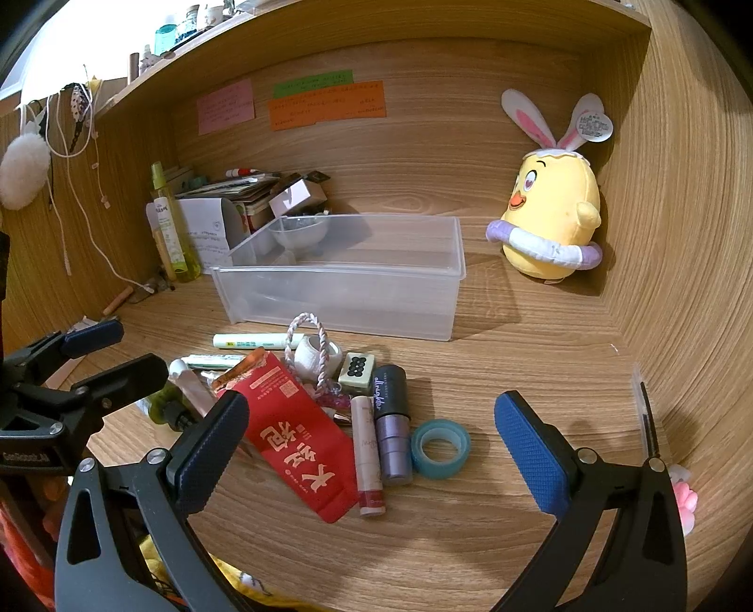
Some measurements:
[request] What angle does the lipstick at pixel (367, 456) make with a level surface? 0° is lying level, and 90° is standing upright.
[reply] 7 degrees.
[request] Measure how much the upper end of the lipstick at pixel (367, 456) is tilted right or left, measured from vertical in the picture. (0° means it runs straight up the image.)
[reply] 5 degrees left.
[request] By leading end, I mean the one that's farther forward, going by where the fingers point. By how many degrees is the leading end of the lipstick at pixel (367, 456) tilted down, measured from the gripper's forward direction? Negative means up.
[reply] -28
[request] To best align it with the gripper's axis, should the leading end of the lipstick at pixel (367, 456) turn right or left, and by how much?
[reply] Turn it 6 degrees right.
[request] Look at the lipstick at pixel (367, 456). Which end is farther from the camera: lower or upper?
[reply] Upper.
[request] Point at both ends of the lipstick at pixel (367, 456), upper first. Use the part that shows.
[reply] (361, 395) and (372, 516)
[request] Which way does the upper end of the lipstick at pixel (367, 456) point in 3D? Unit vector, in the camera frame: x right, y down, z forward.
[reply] x=-0.10, y=-0.65, z=0.75
